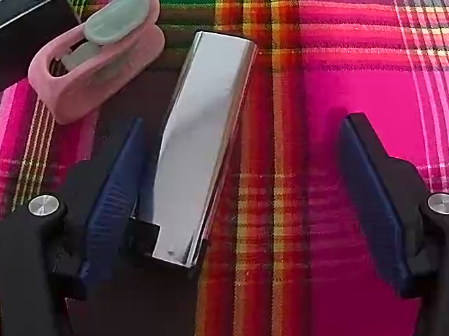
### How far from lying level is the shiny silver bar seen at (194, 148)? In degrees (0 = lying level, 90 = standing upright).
2°

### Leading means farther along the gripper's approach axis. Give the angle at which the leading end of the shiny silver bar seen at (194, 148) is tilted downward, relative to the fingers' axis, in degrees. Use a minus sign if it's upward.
-40

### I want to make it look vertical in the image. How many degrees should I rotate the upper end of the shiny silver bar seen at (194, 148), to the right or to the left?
turn it 16° left

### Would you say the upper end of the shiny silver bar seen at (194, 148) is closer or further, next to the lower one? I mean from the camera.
further

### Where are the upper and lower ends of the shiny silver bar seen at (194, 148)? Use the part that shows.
(227, 33) and (161, 262)

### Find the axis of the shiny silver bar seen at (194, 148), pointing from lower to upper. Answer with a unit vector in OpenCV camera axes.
[0.23, -0.94, 0.24]

